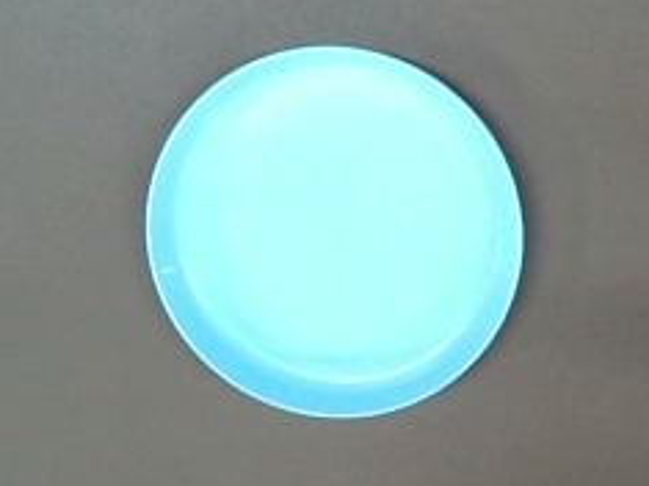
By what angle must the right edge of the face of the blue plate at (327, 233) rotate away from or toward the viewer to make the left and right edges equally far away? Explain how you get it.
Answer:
Normal (right, down, forward): (-0.19, 0.21, -0.96)
Result: Turn it 11 degrees away from the viewer.
